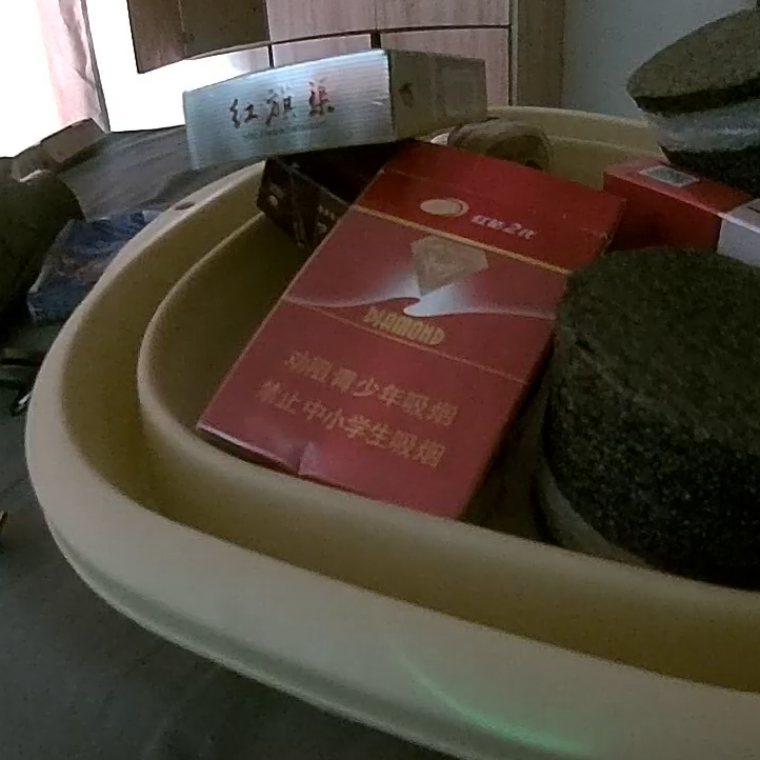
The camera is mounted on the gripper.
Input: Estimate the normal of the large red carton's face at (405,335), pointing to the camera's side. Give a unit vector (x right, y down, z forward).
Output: [-0.12, -0.52, -0.85]
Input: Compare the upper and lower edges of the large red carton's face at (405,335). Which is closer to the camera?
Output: The lower edge.
